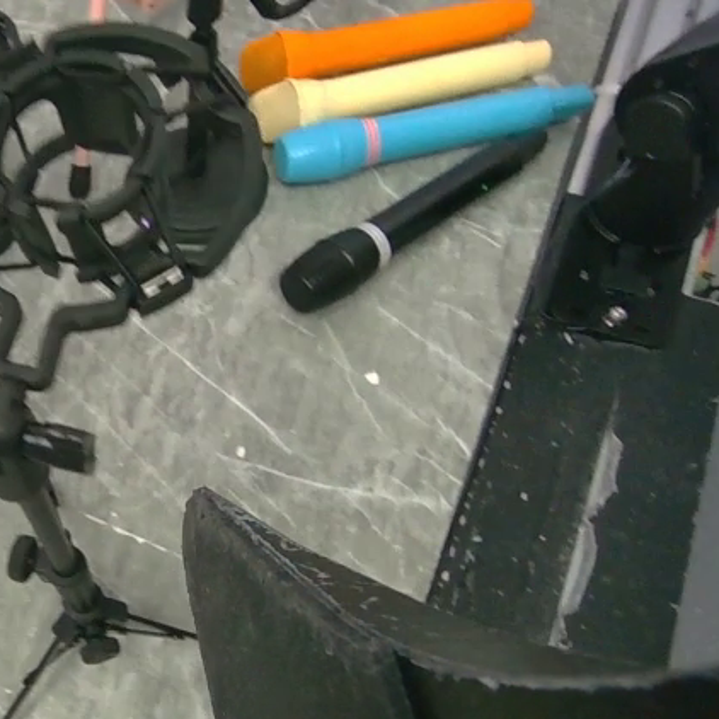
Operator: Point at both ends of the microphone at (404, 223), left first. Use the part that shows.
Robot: (286, 300) and (545, 130)
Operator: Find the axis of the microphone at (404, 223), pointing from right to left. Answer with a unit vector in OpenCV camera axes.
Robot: [-0.65, 0.49, -0.57]
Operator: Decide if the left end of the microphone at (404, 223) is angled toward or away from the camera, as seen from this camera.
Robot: Toward.
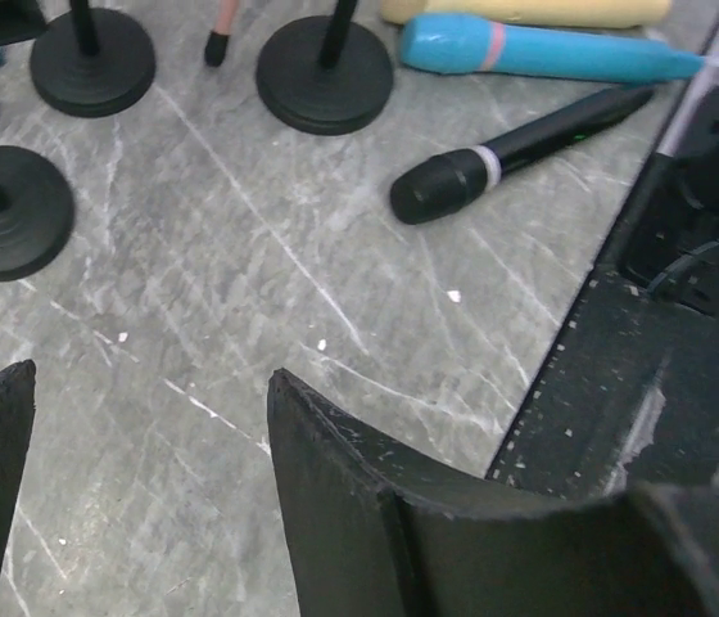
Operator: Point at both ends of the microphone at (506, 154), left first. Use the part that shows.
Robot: (392, 210) and (654, 83)
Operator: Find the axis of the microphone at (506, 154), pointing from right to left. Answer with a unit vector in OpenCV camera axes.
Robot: [-0.77, 0.42, -0.48]
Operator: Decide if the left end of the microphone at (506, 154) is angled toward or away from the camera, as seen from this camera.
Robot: Toward.
